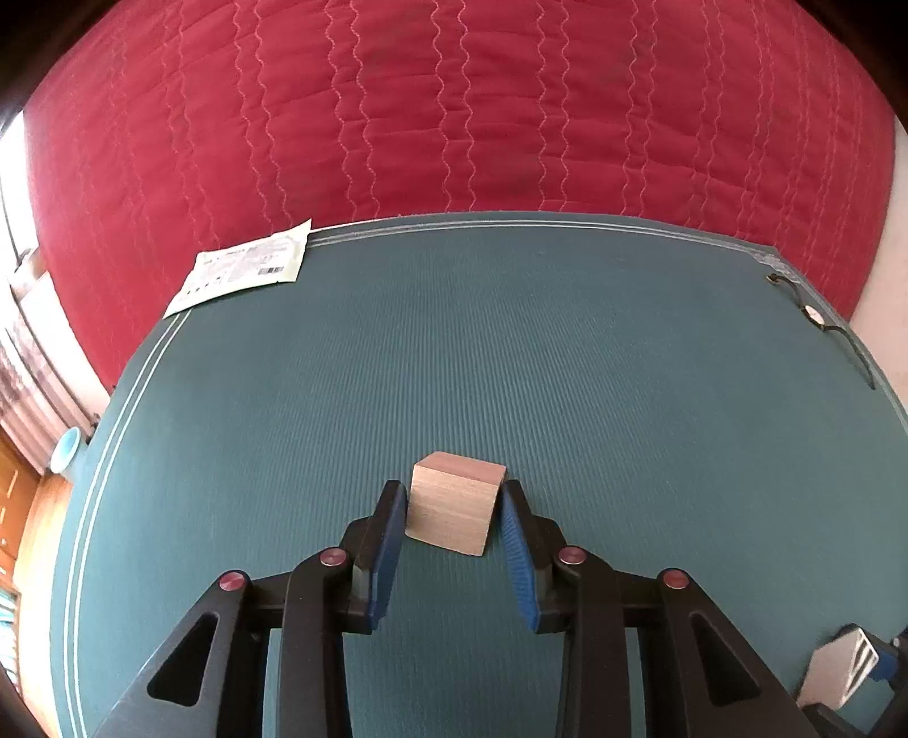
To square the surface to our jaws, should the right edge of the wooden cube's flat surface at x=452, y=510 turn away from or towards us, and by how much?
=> turn it 17° away from us
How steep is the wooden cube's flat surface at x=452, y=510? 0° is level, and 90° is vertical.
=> 42°
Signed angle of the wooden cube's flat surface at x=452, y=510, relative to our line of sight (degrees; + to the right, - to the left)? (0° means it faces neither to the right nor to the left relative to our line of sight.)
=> -18
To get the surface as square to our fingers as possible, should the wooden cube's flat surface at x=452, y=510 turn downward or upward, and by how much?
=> turn it 15° down
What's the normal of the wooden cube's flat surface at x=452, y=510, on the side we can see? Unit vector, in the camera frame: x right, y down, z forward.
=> (-0.29, -0.08, -0.95)
